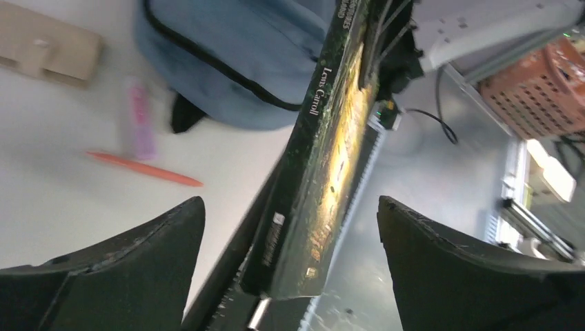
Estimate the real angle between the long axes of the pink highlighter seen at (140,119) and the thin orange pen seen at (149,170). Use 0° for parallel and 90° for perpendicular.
66 degrees.
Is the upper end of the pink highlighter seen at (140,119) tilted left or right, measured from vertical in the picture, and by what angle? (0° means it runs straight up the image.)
Left by 6 degrees.
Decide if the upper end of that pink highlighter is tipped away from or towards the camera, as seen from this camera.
Away.
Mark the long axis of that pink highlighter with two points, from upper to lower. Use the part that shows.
(135,76) and (145,159)
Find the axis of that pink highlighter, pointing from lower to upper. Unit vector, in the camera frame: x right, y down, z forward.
x=-0.24, y=-0.93, z=0.27
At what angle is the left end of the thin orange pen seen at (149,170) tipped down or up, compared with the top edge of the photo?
Up by 16 degrees.
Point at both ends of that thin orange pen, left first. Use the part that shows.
(86,152) and (203,185)
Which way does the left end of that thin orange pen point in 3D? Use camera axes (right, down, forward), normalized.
x=-0.89, y=-0.30, z=-0.35
